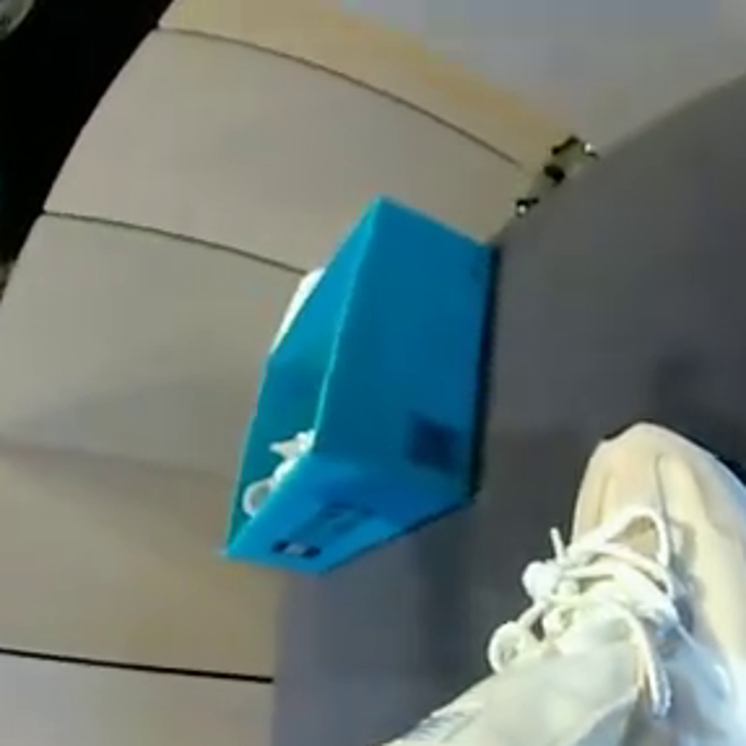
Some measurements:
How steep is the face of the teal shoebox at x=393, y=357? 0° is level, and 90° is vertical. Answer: 89°
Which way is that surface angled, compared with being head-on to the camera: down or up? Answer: up
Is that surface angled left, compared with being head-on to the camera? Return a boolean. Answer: false
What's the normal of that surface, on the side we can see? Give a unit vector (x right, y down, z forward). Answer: [0.44, -0.44, -0.78]
